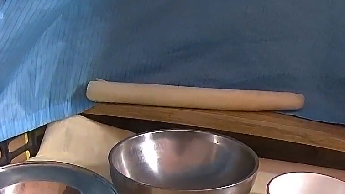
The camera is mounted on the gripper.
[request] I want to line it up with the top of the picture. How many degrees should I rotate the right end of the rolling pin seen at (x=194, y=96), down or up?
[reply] turn it 4° up
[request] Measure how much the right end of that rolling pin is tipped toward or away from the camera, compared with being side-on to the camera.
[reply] 3° toward the camera
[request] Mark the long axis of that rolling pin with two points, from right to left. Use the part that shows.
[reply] (x=303, y=107) and (x=86, y=94)
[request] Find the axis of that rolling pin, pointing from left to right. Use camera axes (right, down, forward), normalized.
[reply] (0.99, 0.08, -0.11)
